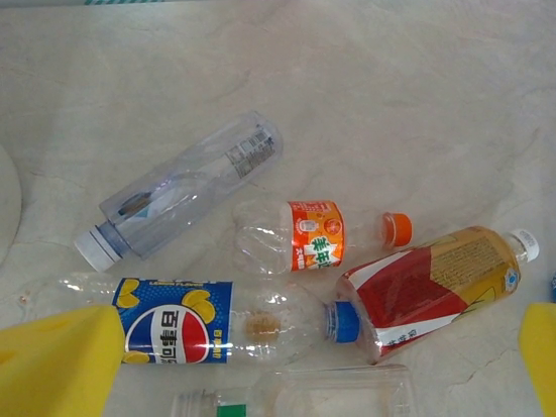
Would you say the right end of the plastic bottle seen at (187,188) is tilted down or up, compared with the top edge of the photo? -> Up.
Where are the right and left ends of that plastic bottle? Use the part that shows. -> (273,125) and (88,260)
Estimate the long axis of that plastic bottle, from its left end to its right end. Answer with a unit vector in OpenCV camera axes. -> x=0.76, y=-0.62, z=0.20
